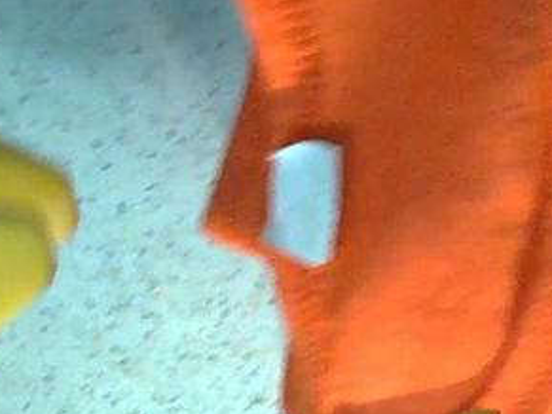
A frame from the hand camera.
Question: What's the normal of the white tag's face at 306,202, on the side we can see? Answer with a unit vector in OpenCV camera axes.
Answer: (-0.66, 0.10, -0.74)

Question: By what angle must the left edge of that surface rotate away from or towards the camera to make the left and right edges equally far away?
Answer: turn it 40° towards the camera

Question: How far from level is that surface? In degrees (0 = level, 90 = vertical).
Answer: 12°

